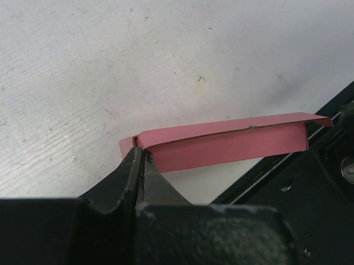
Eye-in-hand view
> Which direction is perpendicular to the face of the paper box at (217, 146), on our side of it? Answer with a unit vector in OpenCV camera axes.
x=0.33, y=0.30, z=-0.89
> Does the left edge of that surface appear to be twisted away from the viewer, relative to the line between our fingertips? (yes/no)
no
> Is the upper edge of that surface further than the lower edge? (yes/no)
no
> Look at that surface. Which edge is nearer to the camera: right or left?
left
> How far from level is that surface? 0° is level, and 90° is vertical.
26°
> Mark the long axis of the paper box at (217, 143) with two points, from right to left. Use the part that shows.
(333, 127) and (121, 156)
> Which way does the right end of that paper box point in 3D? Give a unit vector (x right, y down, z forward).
x=0.95, y=-0.12, z=0.30
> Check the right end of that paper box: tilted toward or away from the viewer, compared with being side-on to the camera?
away
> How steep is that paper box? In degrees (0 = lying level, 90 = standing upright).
2°
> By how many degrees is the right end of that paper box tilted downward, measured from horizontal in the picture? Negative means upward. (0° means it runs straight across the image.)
-8
